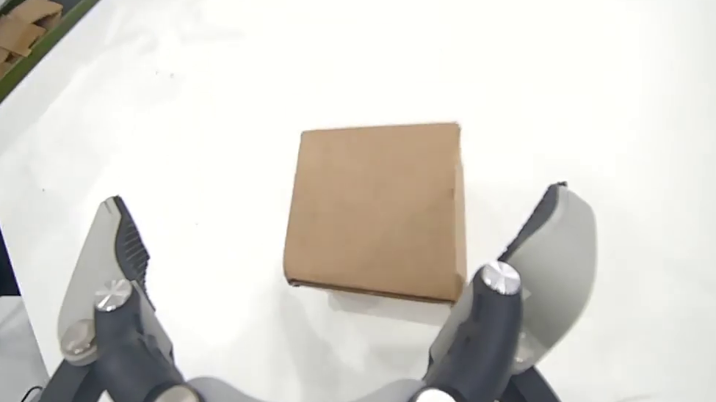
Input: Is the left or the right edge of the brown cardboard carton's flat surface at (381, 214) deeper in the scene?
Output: The left edge
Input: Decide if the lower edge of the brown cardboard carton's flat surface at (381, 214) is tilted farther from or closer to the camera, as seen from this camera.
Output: Closer to the camera
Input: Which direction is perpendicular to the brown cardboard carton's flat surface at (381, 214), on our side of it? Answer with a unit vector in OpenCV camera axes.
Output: (-0.23, -0.28, -0.93)
